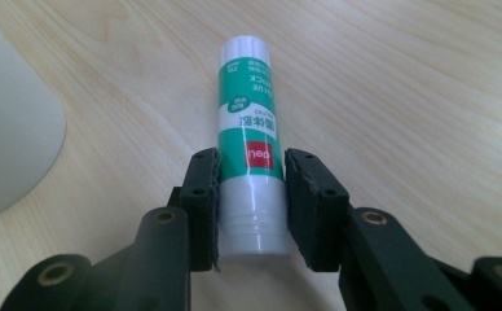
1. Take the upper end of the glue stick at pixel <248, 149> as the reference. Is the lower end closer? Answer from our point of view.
Yes.
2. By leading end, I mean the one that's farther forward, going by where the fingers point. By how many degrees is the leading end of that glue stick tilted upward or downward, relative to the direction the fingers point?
Up by 45°.
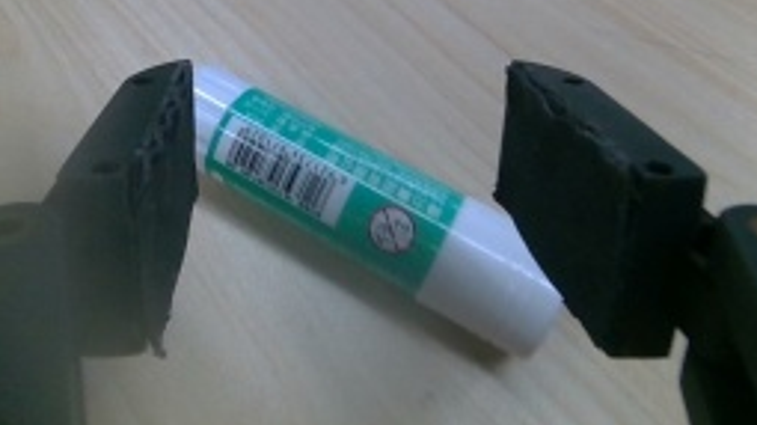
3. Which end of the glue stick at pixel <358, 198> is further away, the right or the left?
Left.
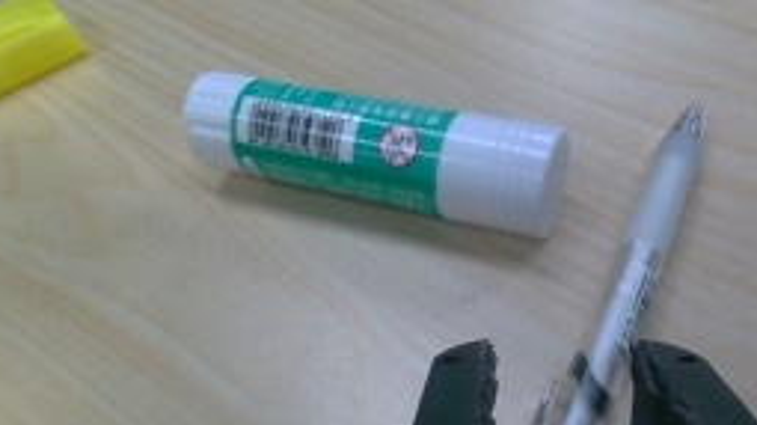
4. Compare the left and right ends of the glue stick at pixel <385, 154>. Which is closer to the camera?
Right.
